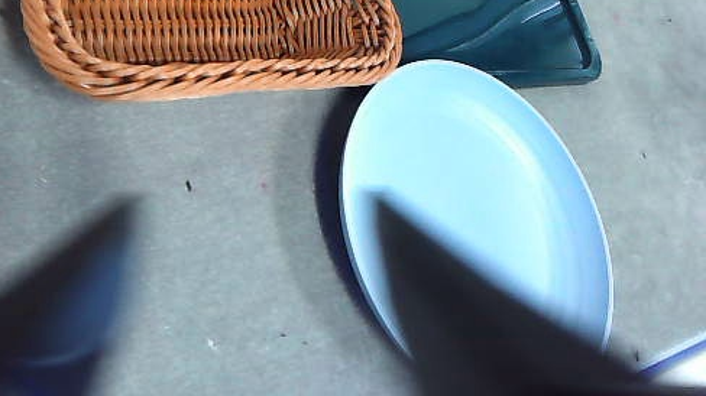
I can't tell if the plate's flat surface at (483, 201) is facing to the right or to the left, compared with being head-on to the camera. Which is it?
Right
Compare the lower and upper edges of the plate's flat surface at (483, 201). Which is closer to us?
Lower
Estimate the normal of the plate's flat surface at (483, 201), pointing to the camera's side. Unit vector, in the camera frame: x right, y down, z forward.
x=0.59, y=-0.23, z=-0.77
